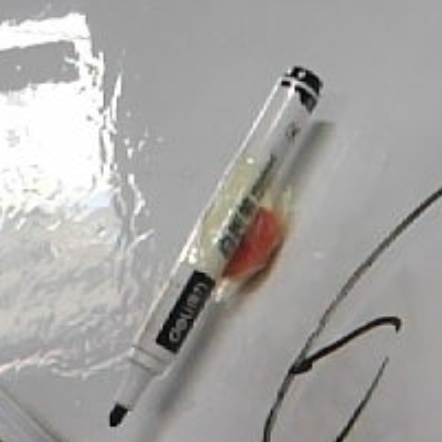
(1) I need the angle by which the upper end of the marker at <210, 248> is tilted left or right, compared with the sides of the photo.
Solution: Right by 29 degrees.
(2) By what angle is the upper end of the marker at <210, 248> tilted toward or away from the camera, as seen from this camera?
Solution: Away by 5 degrees.
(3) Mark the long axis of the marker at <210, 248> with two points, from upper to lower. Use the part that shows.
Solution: <309, 71> and <110, 425>
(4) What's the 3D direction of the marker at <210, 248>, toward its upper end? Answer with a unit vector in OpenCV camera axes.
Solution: [0.49, -0.87, 0.11]
